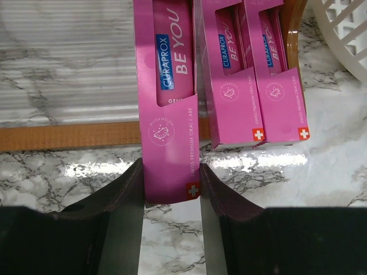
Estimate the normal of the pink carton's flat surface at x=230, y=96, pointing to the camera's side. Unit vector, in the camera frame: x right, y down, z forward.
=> x=0.06, y=-0.19, z=-0.98
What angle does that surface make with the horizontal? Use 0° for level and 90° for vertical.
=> 3°
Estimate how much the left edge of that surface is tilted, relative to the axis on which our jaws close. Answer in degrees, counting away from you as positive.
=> -4
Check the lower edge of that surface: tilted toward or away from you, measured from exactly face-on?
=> Toward
